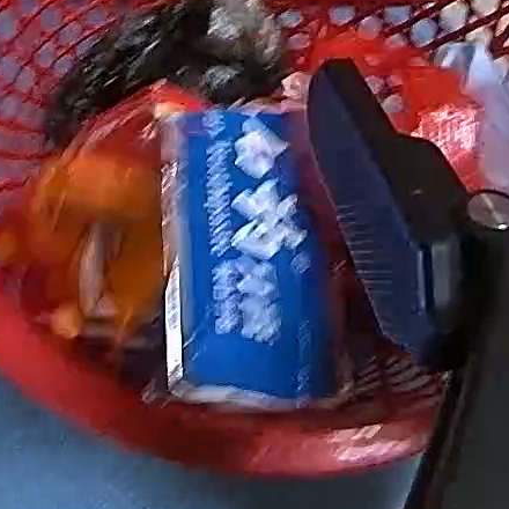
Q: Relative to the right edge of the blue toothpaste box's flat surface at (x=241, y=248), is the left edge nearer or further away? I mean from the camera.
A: nearer
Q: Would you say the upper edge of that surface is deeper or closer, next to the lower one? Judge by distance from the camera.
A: deeper
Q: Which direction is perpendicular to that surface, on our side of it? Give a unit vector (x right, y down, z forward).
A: x=0.50, y=-0.20, z=-0.84
